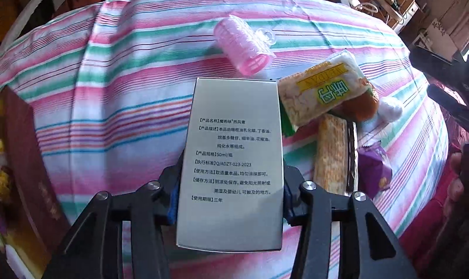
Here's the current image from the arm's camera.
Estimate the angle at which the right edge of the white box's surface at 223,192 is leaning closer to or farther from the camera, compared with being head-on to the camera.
0 degrees

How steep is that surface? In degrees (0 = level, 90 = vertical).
9 degrees

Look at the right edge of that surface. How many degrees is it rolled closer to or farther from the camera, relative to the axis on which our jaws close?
1 degree farther

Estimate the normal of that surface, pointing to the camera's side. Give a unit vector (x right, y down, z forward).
x=0.05, y=-0.38, z=-0.92

